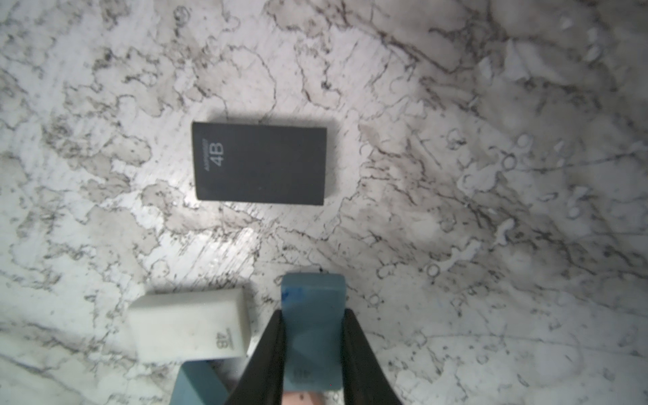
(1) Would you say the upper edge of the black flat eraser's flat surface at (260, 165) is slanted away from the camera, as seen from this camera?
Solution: no
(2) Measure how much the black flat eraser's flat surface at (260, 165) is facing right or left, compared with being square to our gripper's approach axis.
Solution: right by 1°
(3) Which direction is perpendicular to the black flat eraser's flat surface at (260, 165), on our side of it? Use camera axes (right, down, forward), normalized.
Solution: (0.04, 0.28, -0.96)
